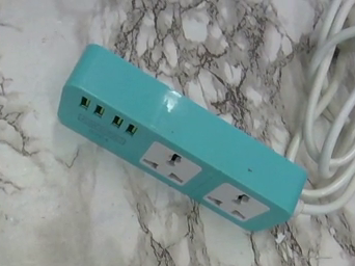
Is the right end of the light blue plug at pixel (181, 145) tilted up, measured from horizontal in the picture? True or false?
False.
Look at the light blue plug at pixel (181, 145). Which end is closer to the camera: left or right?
Left.
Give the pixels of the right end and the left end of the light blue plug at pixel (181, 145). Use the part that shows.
(294, 212) and (68, 79)
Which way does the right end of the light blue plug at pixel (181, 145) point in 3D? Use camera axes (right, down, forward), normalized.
x=0.86, y=0.51, z=0.12
